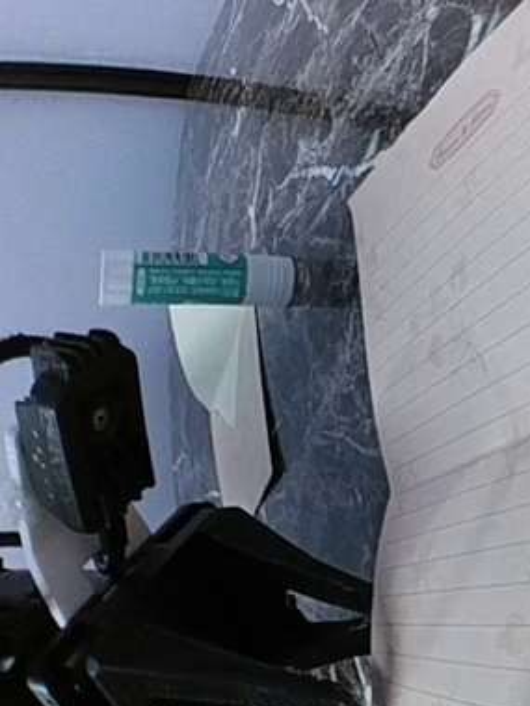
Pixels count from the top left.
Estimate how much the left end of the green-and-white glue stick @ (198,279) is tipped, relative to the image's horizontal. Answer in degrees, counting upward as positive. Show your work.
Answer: Ends: left (101,278); right (294,283)
Result: 2
